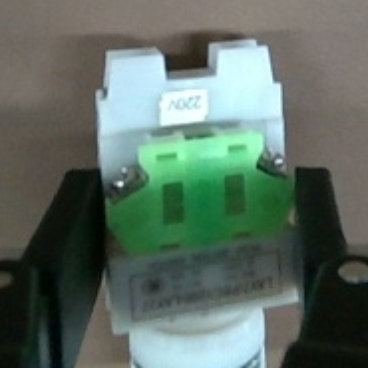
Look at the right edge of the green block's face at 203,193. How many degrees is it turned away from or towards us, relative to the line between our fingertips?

away by 8 deg

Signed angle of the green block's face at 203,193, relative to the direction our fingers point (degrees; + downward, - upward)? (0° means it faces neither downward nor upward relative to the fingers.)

-3

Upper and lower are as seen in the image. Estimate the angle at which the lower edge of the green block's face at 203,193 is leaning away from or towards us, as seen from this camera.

away by 22 deg

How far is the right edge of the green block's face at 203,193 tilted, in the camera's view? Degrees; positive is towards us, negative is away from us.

-5

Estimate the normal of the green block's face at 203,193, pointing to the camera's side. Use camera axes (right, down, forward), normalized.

(0.05, 0.36, -0.93)

